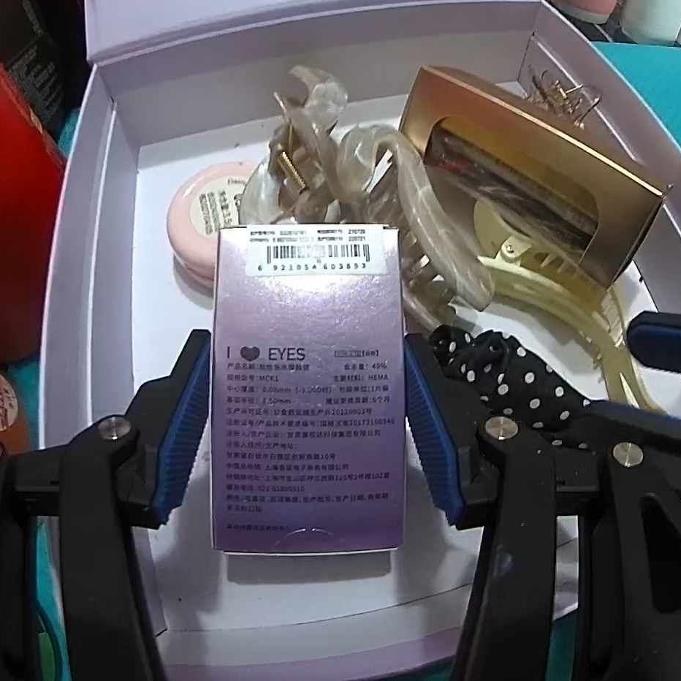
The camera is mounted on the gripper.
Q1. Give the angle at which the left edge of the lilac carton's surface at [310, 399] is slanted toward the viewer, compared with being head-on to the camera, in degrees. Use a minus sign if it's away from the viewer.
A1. 1

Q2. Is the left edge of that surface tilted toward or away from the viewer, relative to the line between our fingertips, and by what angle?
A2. 1 degree away from the viewer

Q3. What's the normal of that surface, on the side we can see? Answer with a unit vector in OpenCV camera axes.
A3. x=0.07, y=-0.22, z=-0.97

